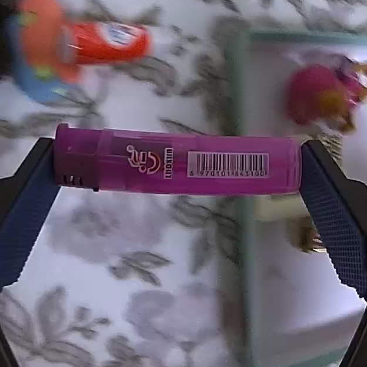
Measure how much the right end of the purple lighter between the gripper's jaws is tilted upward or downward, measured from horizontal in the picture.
downward by 4 degrees
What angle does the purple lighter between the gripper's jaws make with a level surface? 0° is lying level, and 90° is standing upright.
8 degrees
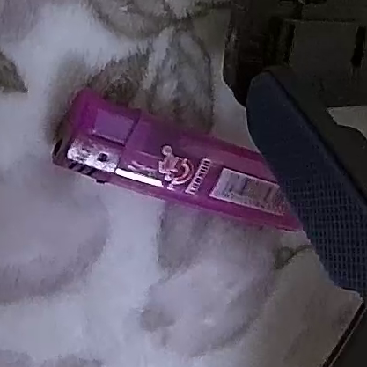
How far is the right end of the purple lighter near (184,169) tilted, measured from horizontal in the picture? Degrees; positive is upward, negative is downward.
-20
